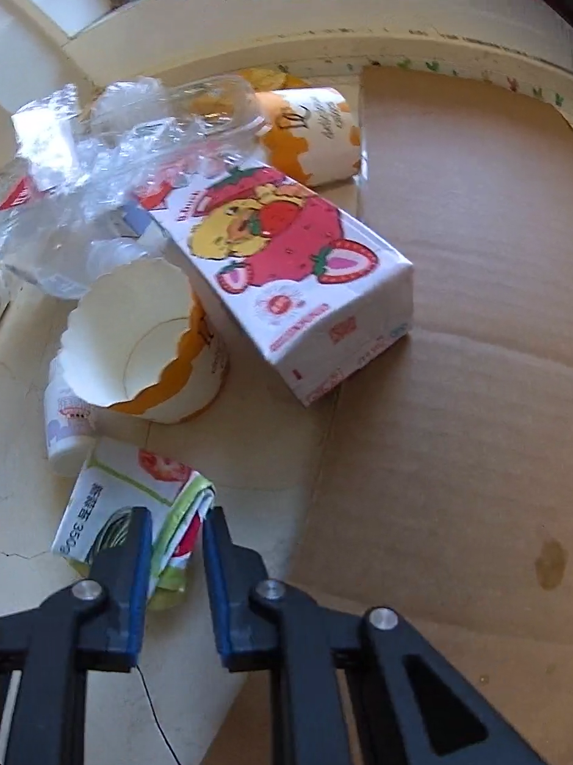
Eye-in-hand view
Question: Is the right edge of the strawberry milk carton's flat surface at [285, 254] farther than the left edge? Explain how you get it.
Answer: Normal (right, down, forward): x=-0.27, y=-0.39, z=-0.88
Result: no

